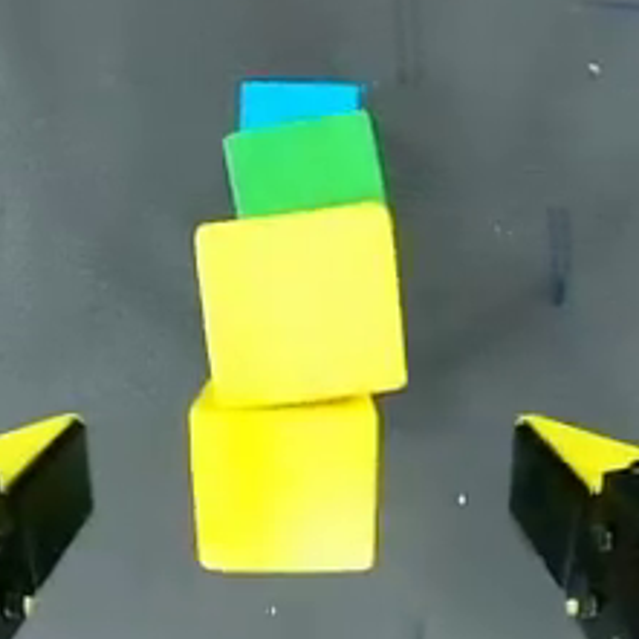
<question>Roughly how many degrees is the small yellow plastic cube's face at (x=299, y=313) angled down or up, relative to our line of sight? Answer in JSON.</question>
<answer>{"direction": "down", "degrees": 9}</answer>
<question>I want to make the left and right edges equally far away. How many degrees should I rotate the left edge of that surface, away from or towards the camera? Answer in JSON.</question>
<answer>{"turn": "towards", "degrees": 1}</answer>
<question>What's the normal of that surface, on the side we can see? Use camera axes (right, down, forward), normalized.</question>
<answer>[0.01, 0.16, -0.99]</answer>
